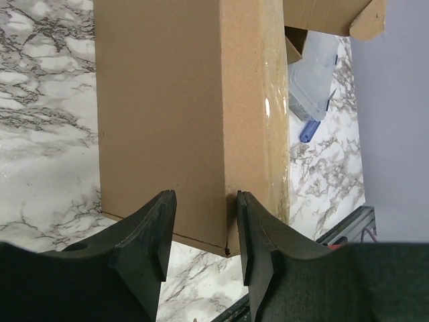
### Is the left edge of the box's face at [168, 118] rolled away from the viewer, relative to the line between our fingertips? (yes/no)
yes

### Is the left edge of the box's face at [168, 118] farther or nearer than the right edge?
farther

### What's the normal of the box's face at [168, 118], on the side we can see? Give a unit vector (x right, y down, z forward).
[-0.71, 0.01, -0.71]

